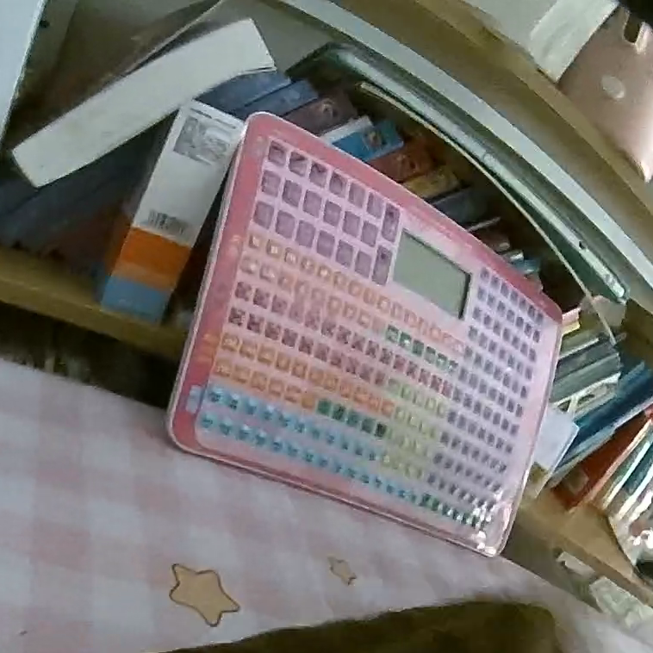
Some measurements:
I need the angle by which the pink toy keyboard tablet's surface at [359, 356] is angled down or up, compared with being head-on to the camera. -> 4 degrees down.
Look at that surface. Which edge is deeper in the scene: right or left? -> Right.
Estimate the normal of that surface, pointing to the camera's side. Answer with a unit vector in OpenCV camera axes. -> x=0.55, y=0.01, z=-0.83
